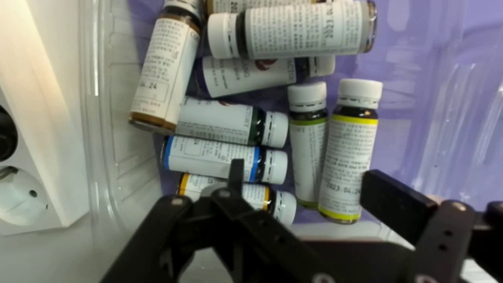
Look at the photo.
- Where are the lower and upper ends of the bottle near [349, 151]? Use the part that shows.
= [335, 222] and [362, 79]
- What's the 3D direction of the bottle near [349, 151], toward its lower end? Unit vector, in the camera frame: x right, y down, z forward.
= (-0.11, 0.97, 0.20)
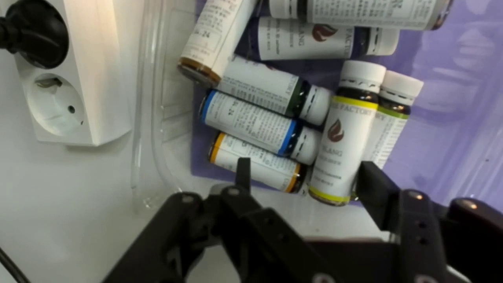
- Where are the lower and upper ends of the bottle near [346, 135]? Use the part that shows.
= [328, 204] and [366, 62]
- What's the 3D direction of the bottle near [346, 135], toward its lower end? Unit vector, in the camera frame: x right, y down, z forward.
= (-0.21, 0.97, 0.14)
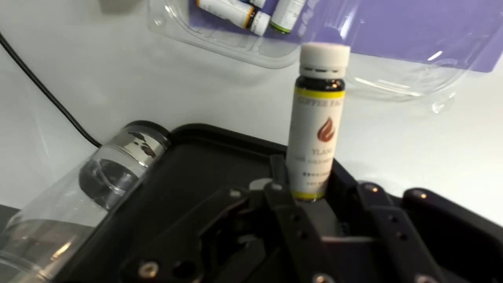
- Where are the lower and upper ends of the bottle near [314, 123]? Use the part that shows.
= [304, 200] and [325, 43]
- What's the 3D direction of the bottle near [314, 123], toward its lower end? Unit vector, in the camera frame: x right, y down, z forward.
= (-0.05, 0.94, 0.33)
